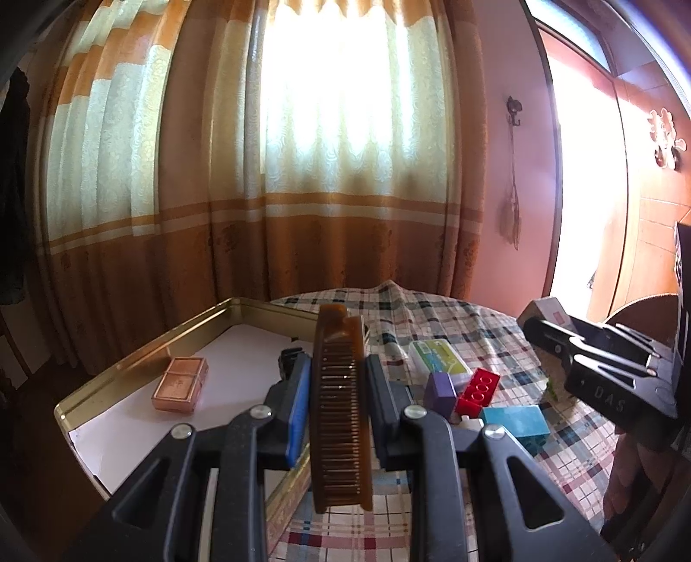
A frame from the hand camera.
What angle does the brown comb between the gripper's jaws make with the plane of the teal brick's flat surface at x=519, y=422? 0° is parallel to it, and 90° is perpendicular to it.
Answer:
26°.
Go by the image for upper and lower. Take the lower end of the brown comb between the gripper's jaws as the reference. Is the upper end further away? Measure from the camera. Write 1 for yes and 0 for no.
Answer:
1
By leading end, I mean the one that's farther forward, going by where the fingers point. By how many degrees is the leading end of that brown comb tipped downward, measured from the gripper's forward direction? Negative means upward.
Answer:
-32
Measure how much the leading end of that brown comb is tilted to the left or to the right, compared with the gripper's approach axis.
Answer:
0°.
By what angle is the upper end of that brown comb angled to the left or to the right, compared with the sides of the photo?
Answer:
0°.
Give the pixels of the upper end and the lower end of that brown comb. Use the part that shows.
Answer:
x=338, y=302 and x=339, y=513
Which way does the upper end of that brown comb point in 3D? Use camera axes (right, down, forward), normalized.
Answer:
[-0.03, -0.70, 0.72]
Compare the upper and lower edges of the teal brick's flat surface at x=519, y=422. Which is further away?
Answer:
Upper.
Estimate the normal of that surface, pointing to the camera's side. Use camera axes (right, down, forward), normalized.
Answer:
[0.02, -0.95, -0.31]
